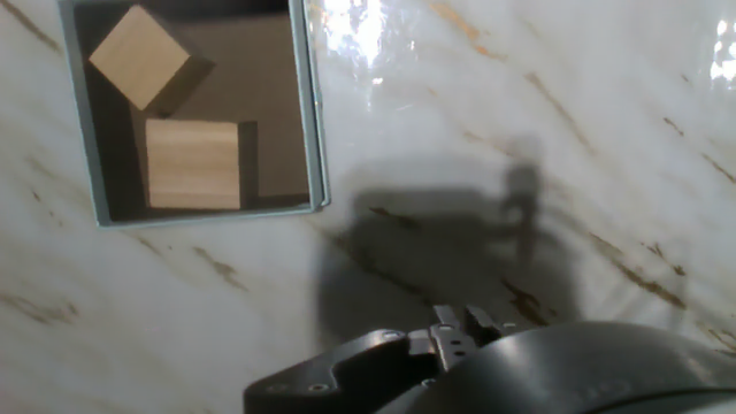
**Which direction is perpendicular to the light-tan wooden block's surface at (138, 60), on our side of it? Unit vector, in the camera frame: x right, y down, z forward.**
(-0.06, 0.17, -0.98)

